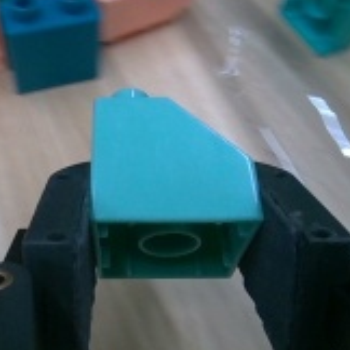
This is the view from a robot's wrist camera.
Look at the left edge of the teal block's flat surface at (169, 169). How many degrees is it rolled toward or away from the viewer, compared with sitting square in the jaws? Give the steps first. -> Normal (right, down, forward): [0.10, -0.50, -0.86]
Line between the fingertips: [0.99, 0.00, 0.10]
Result: 0 degrees
